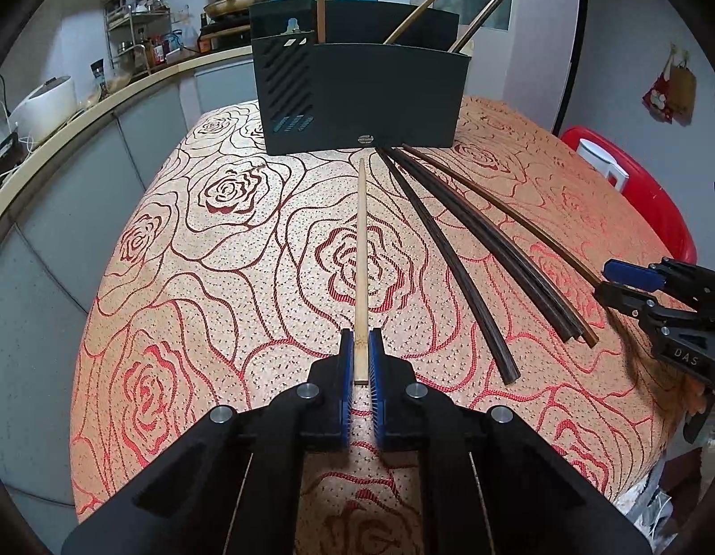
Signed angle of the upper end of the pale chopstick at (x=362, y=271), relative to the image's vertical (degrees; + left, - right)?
0

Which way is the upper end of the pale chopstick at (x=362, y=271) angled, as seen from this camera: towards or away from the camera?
away

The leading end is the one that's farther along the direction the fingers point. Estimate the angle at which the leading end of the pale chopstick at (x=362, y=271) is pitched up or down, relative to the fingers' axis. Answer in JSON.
{"direction": "up", "degrees": 34}

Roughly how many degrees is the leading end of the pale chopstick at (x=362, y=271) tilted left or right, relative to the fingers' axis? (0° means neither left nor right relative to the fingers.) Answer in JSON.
{"direction": "right", "degrees": 1}

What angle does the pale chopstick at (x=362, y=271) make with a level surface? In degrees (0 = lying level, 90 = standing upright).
1 degree

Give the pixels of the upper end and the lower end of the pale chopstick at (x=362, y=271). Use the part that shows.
(x=362, y=157) and (x=361, y=385)

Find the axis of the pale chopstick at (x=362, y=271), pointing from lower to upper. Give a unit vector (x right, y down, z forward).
[0.01, -0.77, 0.63]

